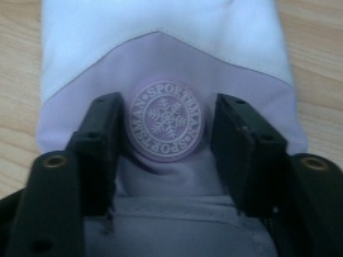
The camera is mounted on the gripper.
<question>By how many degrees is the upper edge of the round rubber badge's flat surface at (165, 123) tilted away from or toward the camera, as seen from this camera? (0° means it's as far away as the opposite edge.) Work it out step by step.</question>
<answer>Normal (right, down, forward): [0.12, -0.07, -0.99]
Result: away from the camera by 5 degrees</answer>
